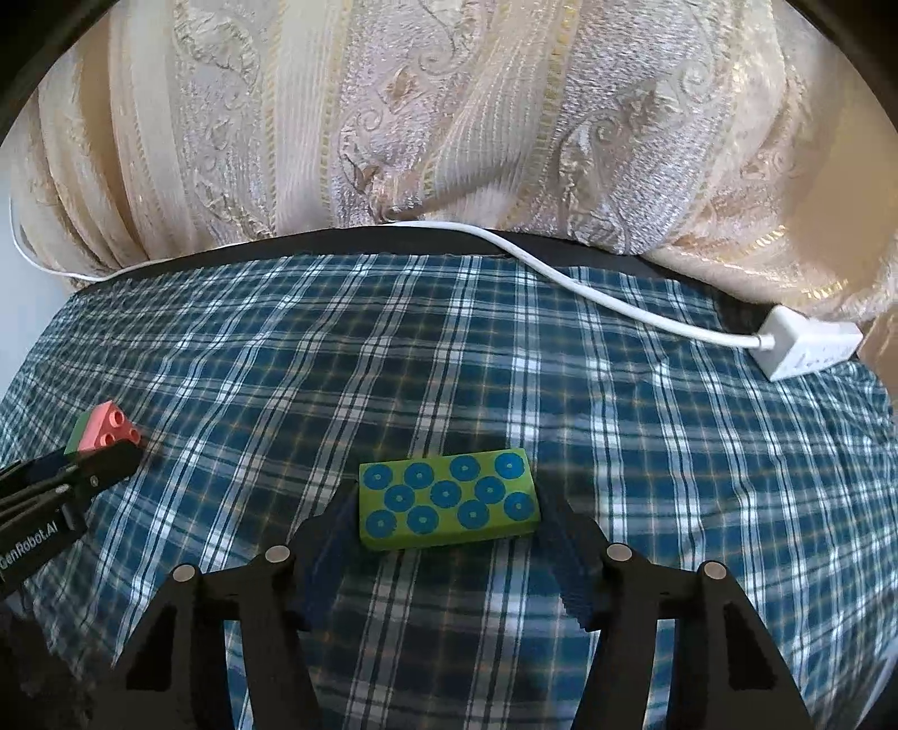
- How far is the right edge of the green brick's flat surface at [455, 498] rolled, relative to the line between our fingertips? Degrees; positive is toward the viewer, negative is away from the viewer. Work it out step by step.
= Normal (right, down, forward): [0.03, -0.67, -0.74]
Line between the fingertips: [1.00, 0.00, 0.00]
Result: -2
